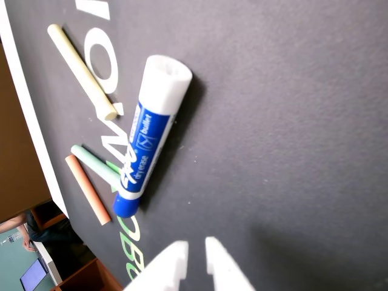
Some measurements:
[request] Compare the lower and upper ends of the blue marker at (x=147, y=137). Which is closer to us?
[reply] Upper.
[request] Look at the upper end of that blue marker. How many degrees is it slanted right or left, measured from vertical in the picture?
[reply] Right by 17°.
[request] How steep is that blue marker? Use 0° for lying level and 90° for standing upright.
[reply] 0°.
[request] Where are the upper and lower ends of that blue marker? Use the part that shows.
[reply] (x=171, y=58) and (x=122, y=217)
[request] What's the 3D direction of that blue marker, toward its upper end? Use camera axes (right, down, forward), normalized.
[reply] (0.36, -0.69, -0.63)
